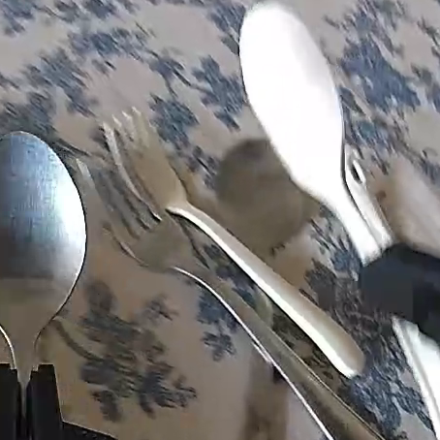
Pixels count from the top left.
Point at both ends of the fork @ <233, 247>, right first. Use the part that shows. <362, 370> and <98, 130>
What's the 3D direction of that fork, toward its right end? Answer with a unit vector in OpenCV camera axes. (0.70, 0.61, -0.37)
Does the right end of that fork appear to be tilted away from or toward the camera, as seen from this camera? toward the camera
